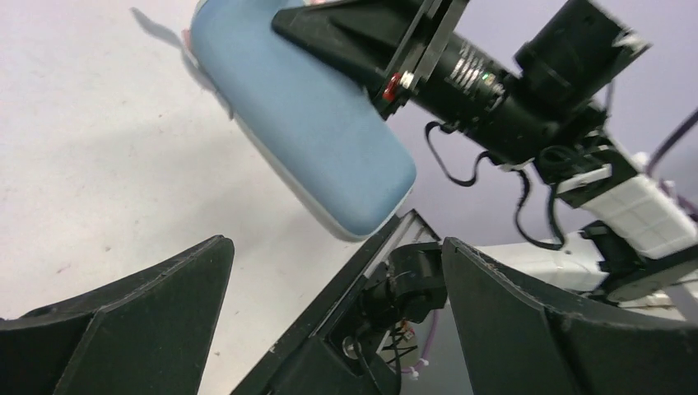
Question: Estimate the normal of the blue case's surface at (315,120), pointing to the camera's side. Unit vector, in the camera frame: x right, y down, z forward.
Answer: (0.30, -0.14, -0.94)

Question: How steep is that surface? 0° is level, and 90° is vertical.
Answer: 37 degrees

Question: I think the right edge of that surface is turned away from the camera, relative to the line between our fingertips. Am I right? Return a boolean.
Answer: True

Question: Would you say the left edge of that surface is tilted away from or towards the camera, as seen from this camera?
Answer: Towards

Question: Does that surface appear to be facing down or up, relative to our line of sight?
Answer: Up

